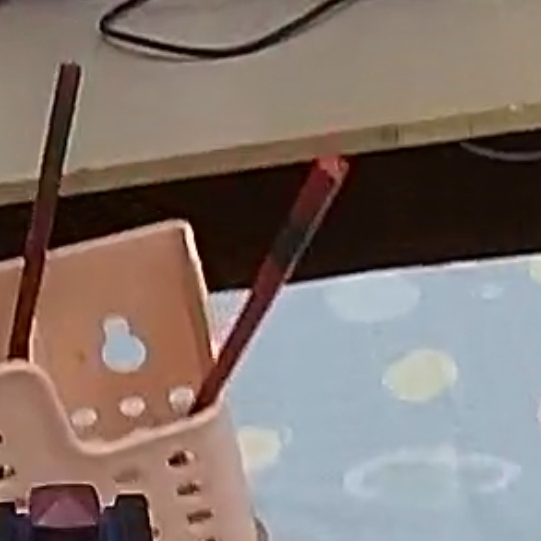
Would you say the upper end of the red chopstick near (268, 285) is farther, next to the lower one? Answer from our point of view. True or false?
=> False
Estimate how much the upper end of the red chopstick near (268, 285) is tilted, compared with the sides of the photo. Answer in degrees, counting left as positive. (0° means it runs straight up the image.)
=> -29
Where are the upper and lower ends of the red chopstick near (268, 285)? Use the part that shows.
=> (339, 153) and (194, 415)
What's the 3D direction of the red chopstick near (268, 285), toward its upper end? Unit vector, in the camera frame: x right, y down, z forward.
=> [0.33, -0.61, -0.72]
